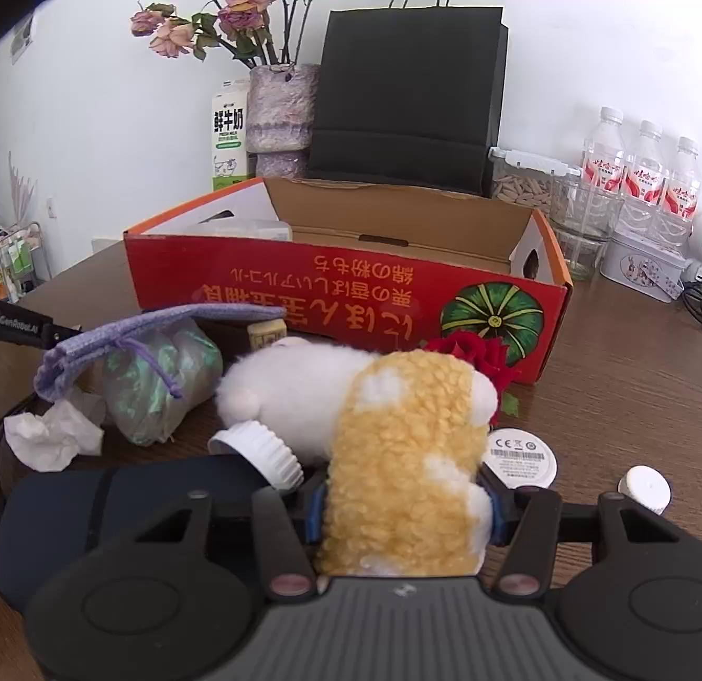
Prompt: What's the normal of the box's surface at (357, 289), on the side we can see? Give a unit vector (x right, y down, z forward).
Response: [-0.32, 0.55, -0.77]

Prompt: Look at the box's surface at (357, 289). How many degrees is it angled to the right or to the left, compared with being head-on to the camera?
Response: left by 21°

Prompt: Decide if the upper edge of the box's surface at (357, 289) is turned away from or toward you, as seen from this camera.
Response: toward

